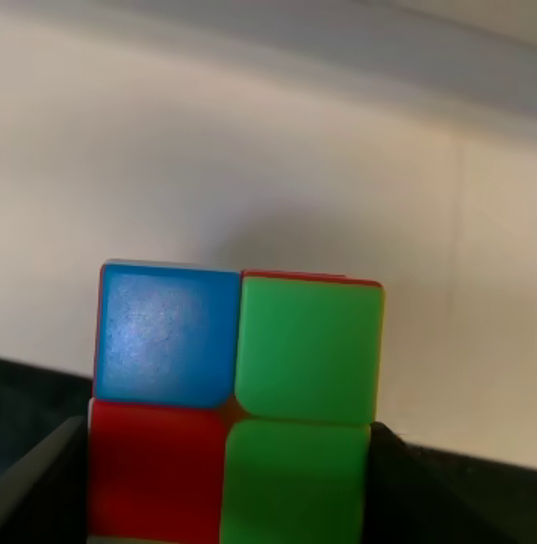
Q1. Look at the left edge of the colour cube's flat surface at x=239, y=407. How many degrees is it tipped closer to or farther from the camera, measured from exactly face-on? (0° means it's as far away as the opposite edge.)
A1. 0 deg

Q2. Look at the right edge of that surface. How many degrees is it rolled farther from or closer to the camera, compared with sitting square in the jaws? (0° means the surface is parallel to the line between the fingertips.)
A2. 1 deg closer to the camera

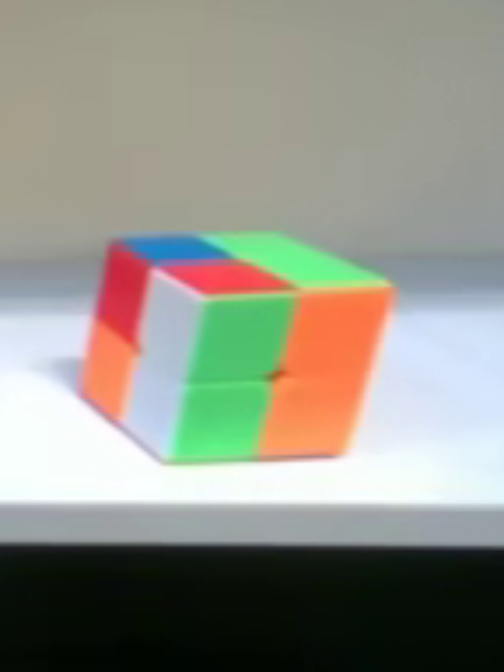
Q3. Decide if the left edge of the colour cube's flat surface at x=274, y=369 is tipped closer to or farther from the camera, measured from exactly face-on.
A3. Closer to the camera

